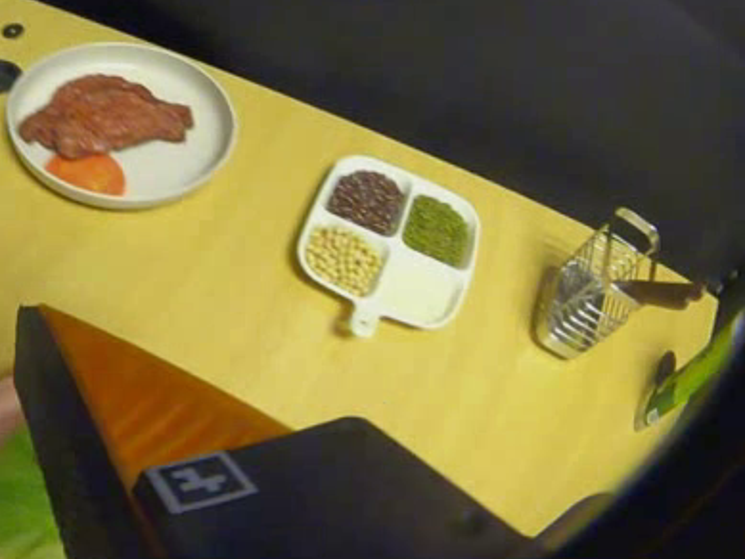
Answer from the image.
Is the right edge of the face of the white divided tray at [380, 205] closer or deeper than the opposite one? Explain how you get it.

Normal (right, down, forward): x=0.38, y=-0.48, z=-0.79
Result: Deeper

